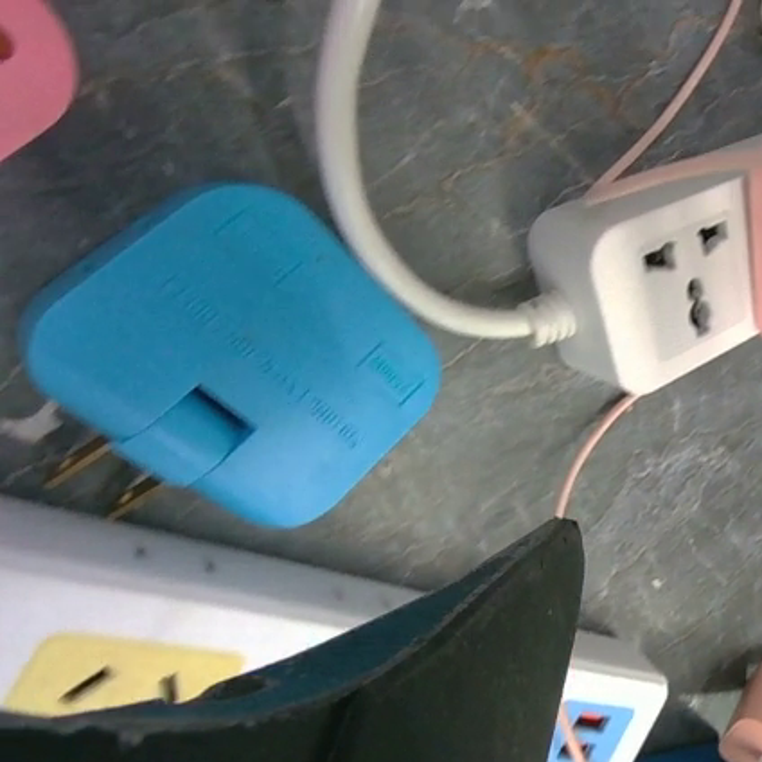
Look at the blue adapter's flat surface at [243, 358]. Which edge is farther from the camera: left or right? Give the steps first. Normal (right, down, forward): [0.35, 0.25, -0.90]
Result: The right edge
